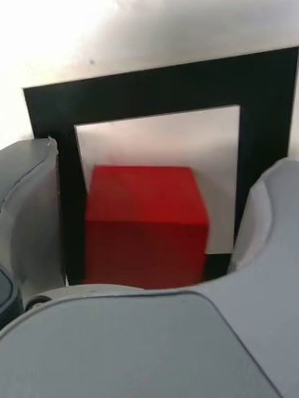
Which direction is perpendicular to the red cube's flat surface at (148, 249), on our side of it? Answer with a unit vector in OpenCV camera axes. x=0.09, y=0.48, z=-0.87
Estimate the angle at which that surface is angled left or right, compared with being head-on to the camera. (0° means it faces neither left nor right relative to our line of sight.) 6° right
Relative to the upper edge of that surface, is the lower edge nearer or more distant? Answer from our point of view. more distant
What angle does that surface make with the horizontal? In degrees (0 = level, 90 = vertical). 4°
